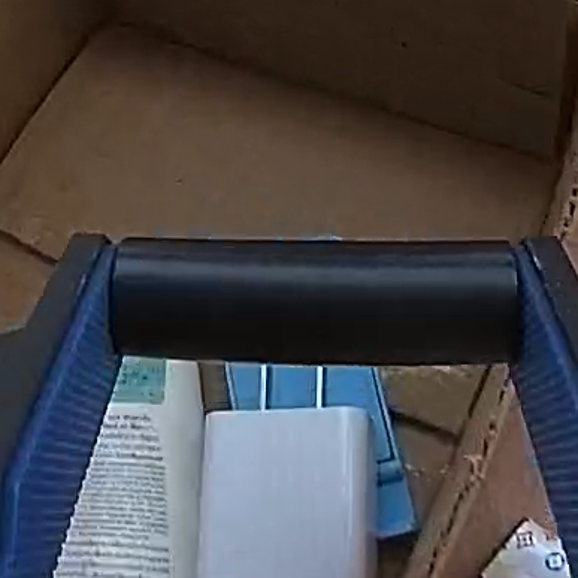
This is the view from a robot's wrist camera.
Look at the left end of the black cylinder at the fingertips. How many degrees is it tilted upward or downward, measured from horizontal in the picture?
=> 1° up
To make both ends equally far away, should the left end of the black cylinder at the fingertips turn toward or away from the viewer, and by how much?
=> Turn it 1° toward the viewer
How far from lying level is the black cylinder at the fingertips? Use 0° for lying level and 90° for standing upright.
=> 7°
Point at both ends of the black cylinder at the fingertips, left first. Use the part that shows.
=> [109, 295] and [522, 305]
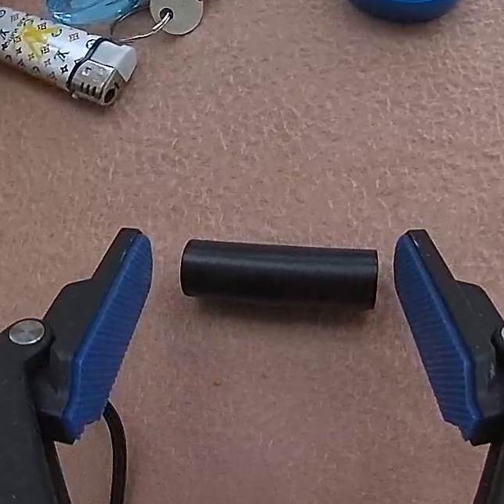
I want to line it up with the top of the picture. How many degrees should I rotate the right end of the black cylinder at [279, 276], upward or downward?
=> Turn it 4° up
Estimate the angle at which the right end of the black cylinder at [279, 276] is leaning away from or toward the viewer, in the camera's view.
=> 6° toward
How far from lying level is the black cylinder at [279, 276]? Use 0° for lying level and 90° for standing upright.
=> 0°
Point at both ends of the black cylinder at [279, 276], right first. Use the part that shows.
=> [377, 281] and [180, 267]
